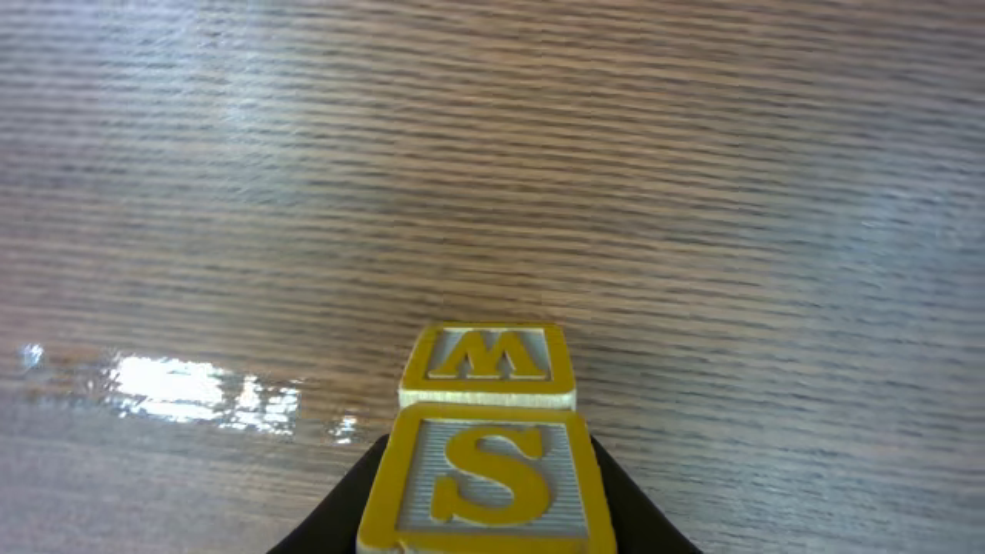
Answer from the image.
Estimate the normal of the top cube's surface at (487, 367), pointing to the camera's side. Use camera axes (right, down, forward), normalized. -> (-0.03, -0.93, -0.37)
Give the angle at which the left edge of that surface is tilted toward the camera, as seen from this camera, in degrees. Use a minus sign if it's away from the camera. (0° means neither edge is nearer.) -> -3
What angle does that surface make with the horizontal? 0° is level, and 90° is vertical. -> 86 deg.
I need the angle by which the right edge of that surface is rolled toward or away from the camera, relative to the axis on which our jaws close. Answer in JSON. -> {"direction": "toward", "degrees": 2}
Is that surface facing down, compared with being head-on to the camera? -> No.
